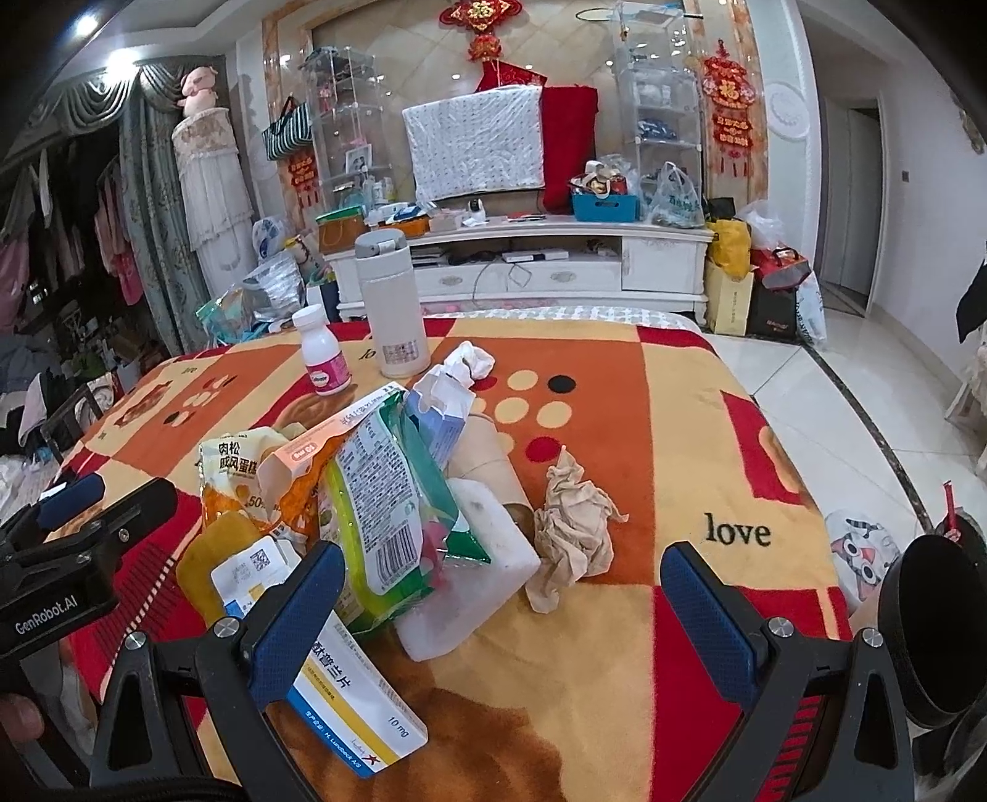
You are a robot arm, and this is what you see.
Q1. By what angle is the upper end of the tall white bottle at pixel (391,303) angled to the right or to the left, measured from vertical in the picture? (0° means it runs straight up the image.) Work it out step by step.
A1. Ends: upper (375,230); lower (409,376)
Result: to the left by 13 degrees

